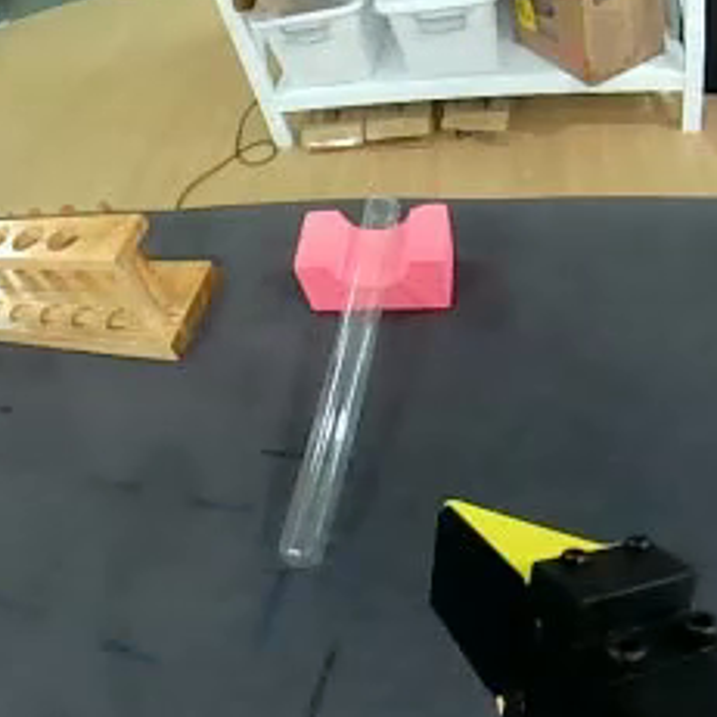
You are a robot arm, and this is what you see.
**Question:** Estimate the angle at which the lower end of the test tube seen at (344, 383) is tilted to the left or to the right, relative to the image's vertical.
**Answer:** To the left by 12 deg

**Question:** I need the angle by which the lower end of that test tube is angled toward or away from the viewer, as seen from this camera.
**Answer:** Toward the viewer by 22 deg

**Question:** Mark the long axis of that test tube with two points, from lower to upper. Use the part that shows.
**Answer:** (300, 568) and (379, 195)

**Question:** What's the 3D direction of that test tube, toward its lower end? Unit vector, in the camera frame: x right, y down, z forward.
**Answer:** x=-0.18, y=0.91, z=-0.38

